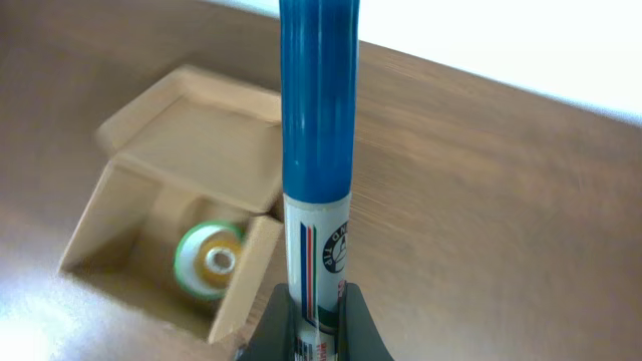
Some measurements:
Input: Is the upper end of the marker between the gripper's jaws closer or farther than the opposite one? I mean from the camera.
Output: closer
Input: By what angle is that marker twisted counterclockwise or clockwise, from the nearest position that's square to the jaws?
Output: CW by 1 deg
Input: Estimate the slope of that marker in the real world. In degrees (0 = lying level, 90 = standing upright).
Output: 32 deg
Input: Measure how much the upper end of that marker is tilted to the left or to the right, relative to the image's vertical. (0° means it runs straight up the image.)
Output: right by 1 deg
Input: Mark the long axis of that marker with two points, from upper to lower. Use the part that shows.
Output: x=321, y=0 and x=315, y=360
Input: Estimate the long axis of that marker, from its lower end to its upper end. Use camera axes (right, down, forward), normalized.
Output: [0.02, -0.95, -0.32]
